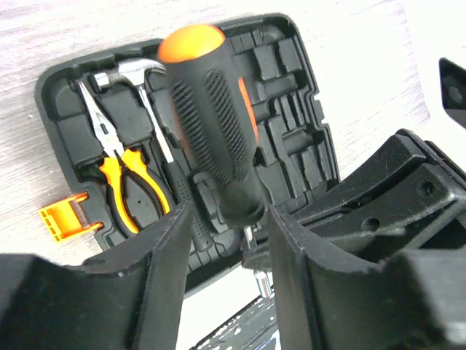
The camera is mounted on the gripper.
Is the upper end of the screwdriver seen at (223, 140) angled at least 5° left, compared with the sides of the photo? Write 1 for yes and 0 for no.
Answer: 1
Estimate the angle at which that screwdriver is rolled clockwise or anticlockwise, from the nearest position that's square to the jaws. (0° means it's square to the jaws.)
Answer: Anticlockwise by 12°
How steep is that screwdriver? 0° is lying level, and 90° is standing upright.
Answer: 29°
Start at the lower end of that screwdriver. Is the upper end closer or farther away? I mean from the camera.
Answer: Closer
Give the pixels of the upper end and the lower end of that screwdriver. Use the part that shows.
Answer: (190, 25) and (253, 246)
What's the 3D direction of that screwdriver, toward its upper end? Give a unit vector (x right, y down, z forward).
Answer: (-0.20, -0.71, -0.68)
